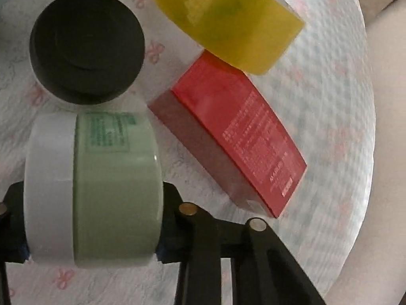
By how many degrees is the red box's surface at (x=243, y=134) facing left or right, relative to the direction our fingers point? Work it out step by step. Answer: Normal (right, down, forward): (0.51, -0.02, -0.86)
Fingers: (-0.42, -0.45, 0.78)
Result: Right by 4°.
